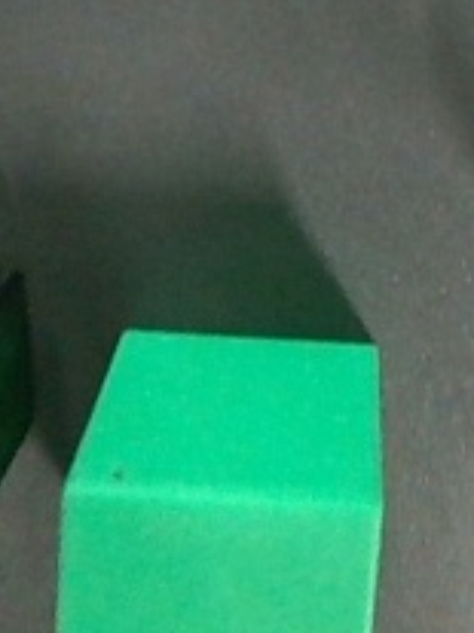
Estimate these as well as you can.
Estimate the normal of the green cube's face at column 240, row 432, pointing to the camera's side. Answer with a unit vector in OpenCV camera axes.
x=0.03, y=-0.81, z=-0.59
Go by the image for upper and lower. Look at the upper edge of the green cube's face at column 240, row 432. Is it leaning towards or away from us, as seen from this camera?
away from us
